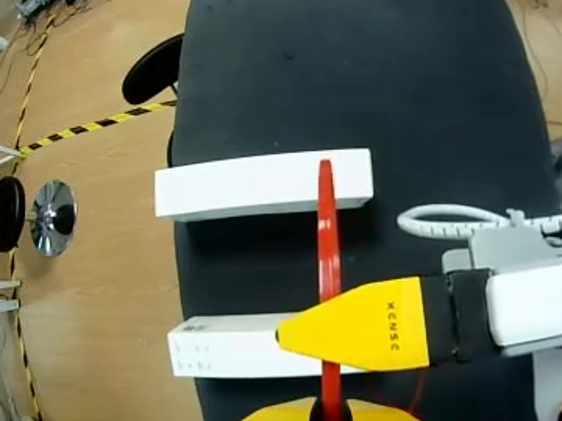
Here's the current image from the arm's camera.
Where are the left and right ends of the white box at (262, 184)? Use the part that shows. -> (154, 200) and (372, 175)
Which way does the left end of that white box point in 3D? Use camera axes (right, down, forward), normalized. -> (-0.99, 0.10, 0.10)
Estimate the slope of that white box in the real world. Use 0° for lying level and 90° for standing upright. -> 0 degrees.
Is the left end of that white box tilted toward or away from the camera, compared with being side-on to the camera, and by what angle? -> Away from the camera by 9 degrees.
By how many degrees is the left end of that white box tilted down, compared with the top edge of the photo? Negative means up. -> 7
